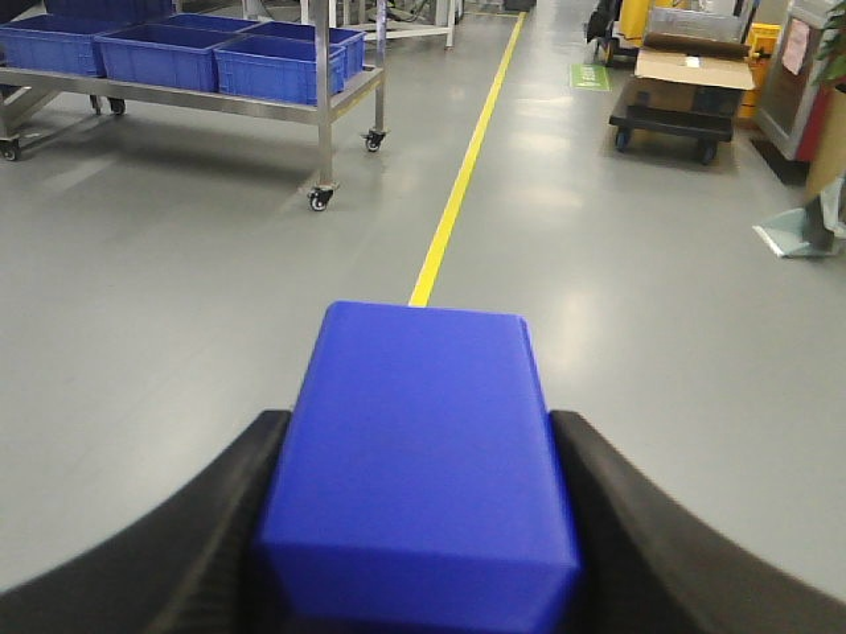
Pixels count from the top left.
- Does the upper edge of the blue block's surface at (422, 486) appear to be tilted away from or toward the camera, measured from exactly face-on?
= away
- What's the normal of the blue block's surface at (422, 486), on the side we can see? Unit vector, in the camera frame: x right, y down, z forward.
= (0.05, -0.87, -0.49)
